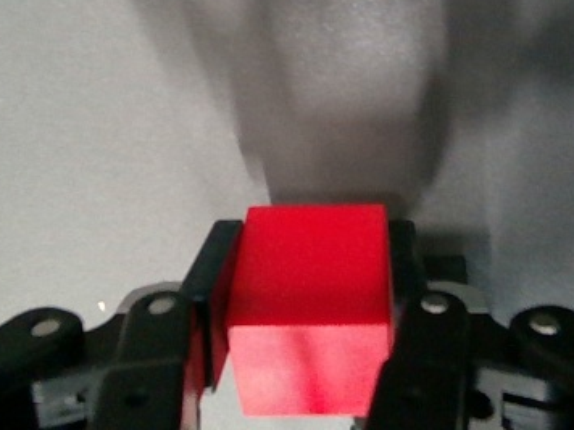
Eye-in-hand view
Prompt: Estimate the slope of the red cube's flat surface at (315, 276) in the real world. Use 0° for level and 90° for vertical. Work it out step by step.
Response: Normal (right, down, forward): [-0.08, -0.64, -0.76]
Up: [-0.11, 0.74, -0.66]
Result: 87 degrees.

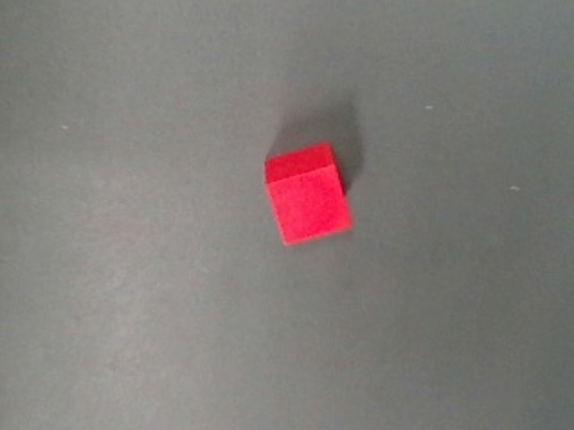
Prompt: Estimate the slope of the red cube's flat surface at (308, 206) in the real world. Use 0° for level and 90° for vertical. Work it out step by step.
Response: Normal (right, down, forward): [0.03, 0.41, -0.91]
Up: [0.05, 0.36, -0.93]
Result: 3 degrees.

